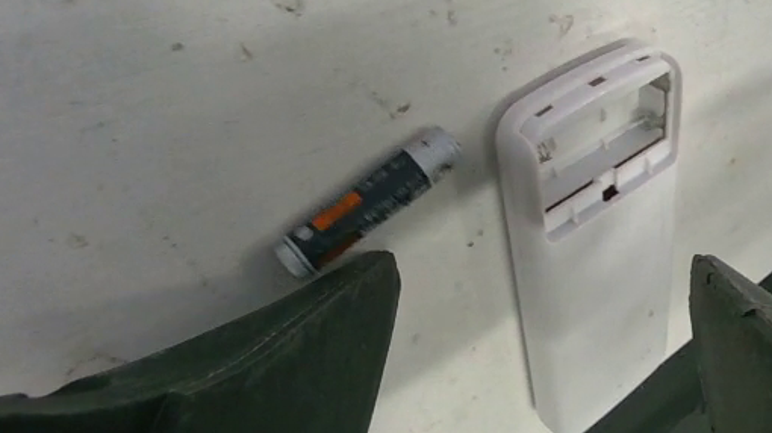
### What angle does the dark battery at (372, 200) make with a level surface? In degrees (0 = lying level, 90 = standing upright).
2°

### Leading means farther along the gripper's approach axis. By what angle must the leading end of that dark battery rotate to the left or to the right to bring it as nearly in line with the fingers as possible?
Turn it left by 47°

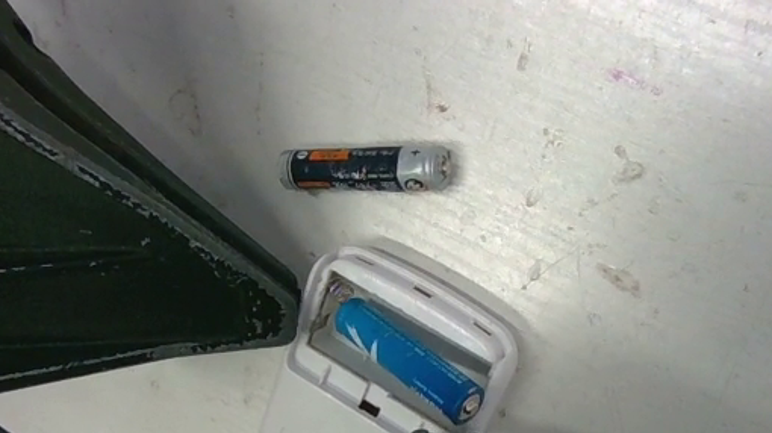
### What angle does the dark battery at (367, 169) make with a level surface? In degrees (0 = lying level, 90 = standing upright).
1°

